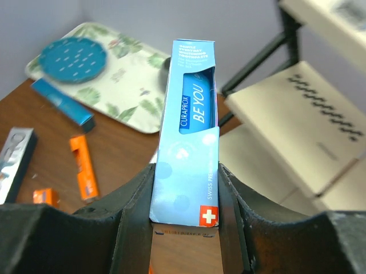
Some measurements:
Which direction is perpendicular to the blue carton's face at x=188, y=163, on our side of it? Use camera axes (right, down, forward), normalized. [0.02, -0.56, -0.83]
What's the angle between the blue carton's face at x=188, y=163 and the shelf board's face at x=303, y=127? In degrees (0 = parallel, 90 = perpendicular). 9 degrees
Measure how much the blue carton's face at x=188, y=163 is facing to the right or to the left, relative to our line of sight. 2 degrees right
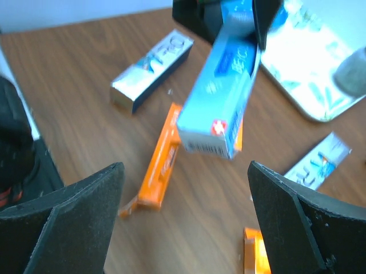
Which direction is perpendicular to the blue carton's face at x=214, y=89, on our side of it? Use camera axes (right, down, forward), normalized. [-0.15, -0.58, -0.80]
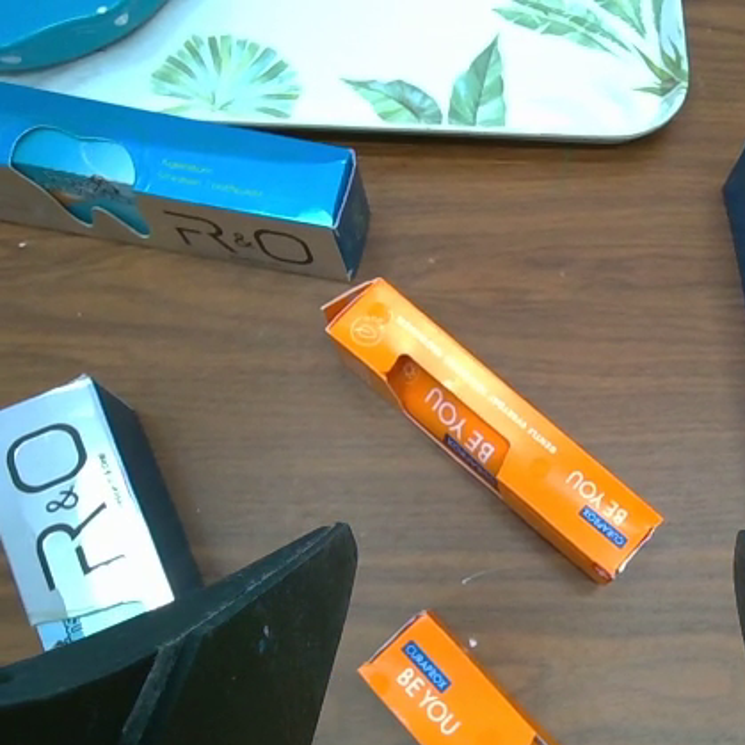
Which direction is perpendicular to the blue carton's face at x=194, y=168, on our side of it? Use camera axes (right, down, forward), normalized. [-0.16, -0.30, -0.94]
